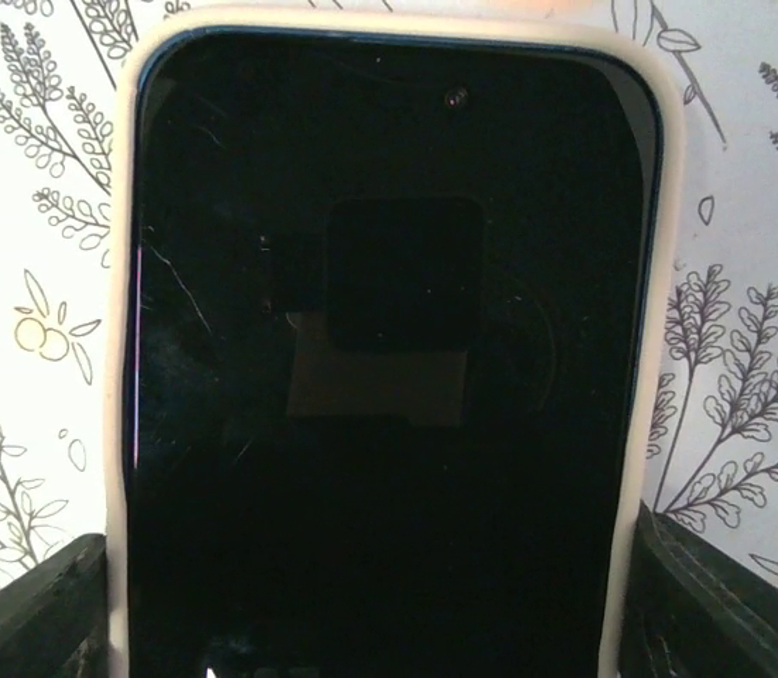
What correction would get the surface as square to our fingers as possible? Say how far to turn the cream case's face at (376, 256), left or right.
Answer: turn it left by 4°
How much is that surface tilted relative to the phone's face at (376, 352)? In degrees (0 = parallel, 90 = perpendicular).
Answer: 1°
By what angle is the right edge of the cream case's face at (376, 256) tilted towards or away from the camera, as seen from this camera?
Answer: away from the camera by 3°
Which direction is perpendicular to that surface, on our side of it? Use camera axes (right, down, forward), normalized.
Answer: (0.08, 0.11, -0.99)
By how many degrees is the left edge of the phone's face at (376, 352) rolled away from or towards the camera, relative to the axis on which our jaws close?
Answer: towards the camera by 3°
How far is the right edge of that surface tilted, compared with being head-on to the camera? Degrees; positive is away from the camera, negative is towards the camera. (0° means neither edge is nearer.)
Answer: 3
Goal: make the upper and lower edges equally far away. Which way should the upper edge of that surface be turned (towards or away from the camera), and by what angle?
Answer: turn it away from the camera by 7°
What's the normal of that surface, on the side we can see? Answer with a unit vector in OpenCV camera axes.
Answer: (0.07, 0.10, -0.99)
